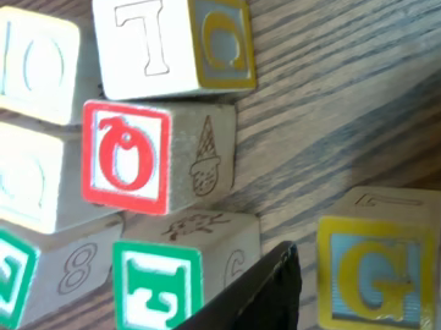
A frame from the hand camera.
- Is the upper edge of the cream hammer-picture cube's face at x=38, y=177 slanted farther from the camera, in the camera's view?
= No
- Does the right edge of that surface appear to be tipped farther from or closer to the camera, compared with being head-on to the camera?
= Closer to the camera
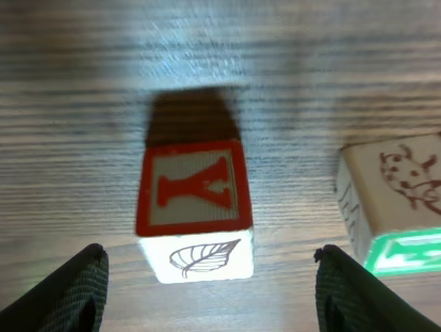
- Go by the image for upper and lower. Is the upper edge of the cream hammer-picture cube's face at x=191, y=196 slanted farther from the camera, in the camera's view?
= Yes
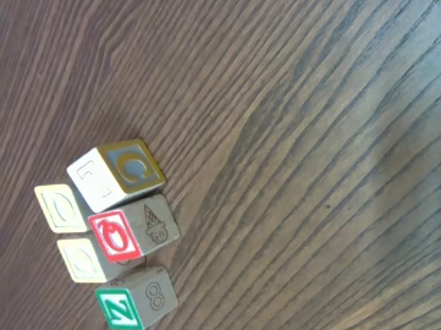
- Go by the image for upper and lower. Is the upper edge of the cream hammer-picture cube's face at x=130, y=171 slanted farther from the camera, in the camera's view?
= Yes
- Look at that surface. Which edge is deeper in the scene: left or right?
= The right edge
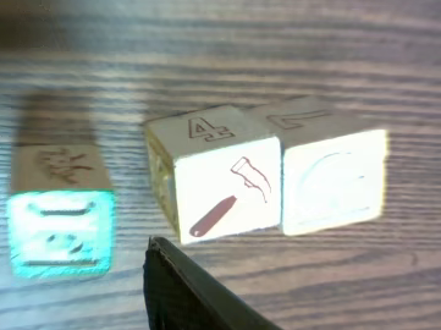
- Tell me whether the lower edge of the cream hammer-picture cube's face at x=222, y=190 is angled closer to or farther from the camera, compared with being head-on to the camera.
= Farther from the camera
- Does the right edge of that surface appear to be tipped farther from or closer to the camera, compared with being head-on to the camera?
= Farther from the camera
